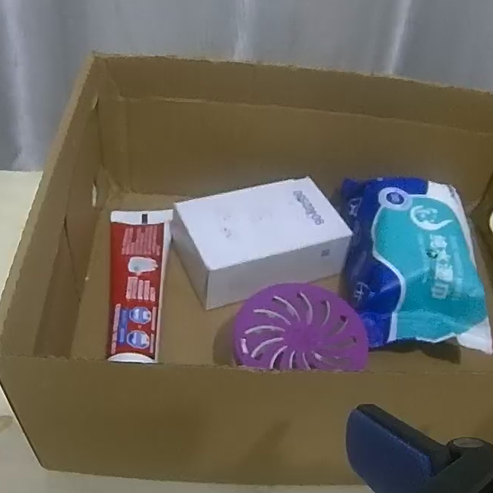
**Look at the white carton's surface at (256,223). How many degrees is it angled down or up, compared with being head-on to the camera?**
46° up

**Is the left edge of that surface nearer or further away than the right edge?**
nearer

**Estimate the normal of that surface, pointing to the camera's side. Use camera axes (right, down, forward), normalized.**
(0.14, -0.68, -0.72)

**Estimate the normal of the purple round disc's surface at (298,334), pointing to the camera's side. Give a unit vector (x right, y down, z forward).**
(0.13, -0.66, -0.74)

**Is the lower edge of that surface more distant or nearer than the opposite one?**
nearer

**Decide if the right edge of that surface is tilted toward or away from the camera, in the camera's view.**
away from the camera

